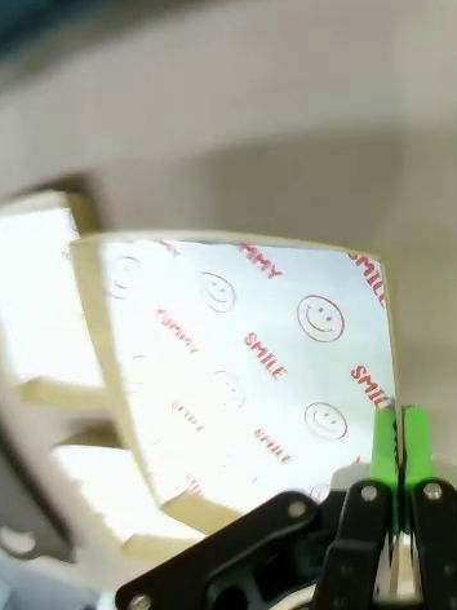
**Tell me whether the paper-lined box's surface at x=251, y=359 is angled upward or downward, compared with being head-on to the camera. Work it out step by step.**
Normal (right, down, forward): (-0.51, 0.38, -0.77)
Result: Downward.

